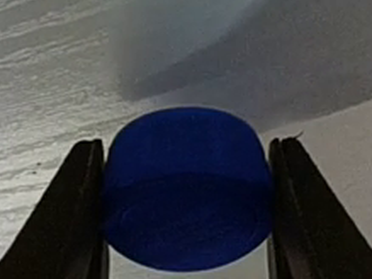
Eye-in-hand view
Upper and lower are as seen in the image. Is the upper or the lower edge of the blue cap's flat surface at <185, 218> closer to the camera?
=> the upper edge
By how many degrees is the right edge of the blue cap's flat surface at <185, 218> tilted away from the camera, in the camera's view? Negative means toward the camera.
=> 2
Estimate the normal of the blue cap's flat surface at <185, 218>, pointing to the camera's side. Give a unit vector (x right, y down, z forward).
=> [0.03, 0.60, -0.80]
